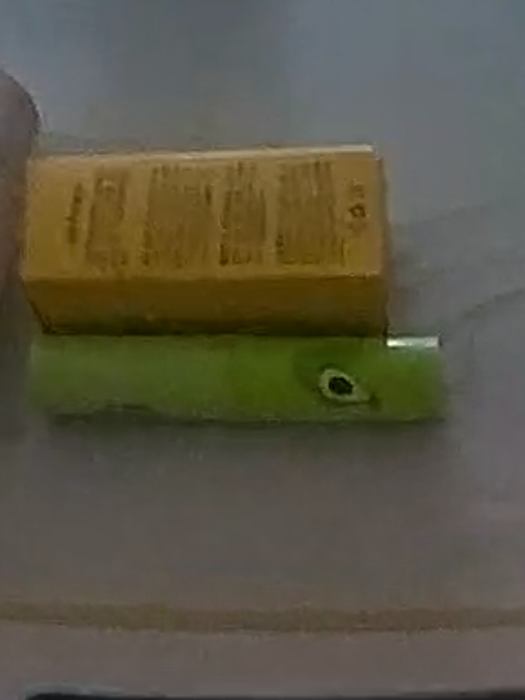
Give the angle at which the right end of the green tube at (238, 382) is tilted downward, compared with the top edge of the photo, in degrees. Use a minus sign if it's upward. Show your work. Ends: right (447, 385); left (28, 374)
Result: 1
